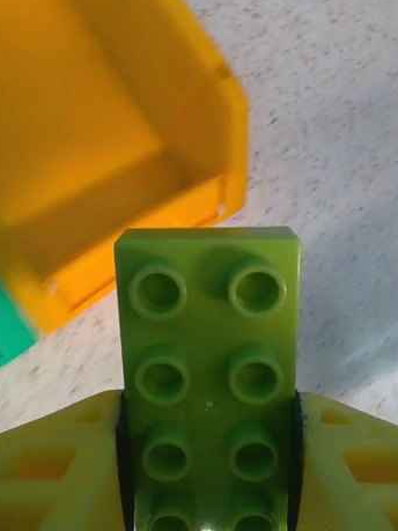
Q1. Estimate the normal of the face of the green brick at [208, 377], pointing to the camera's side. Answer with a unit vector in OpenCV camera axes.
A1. [-0.02, 0.22, -0.97]

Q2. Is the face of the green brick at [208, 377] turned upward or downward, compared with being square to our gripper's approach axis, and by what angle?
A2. 16 degrees up

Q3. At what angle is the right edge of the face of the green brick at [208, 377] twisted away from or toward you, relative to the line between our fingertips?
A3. 1 degree away

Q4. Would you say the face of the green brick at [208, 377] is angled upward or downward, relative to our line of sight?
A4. down

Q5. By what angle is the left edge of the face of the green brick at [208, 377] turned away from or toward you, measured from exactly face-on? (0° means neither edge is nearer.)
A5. 0 degrees

